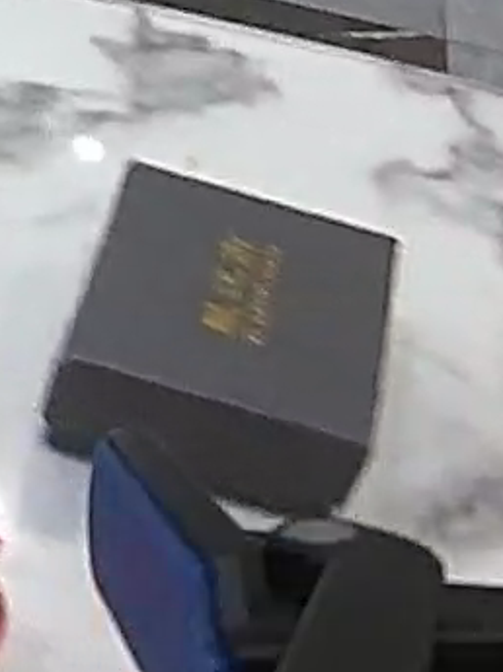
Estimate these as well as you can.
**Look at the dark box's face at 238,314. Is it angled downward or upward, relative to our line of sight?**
up

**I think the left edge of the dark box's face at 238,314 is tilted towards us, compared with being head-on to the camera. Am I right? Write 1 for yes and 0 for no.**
1

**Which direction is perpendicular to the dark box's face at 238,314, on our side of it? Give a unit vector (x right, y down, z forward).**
[0.26, -0.65, -0.71]

